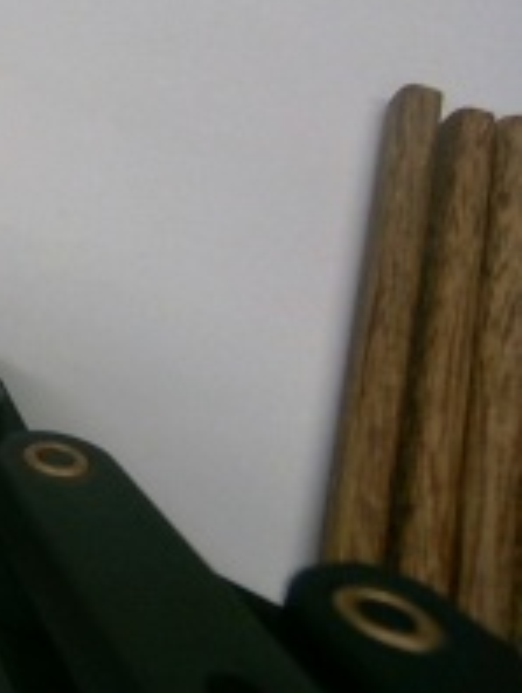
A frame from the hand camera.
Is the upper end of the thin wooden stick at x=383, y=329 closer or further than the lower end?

Further

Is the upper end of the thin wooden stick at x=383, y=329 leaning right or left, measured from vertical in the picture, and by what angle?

Right by 8°

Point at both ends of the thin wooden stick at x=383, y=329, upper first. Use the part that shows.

x=417, y=88 and x=350, y=565

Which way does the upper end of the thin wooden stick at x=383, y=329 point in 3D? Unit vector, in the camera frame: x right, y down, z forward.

(0.17, -0.84, 0.52)

